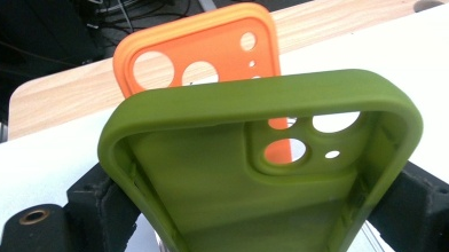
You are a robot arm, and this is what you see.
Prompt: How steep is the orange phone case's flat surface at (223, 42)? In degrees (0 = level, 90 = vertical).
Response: 62 deg

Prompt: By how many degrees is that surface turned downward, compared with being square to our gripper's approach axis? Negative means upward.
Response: 15

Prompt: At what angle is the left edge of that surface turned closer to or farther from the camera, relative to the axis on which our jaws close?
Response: 10 deg closer

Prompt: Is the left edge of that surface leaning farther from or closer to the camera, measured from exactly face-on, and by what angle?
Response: 9 deg closer

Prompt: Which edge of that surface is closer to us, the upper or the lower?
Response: upper

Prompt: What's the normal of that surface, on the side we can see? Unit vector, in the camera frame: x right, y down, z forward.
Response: (0.16, 0.49, -0.86)

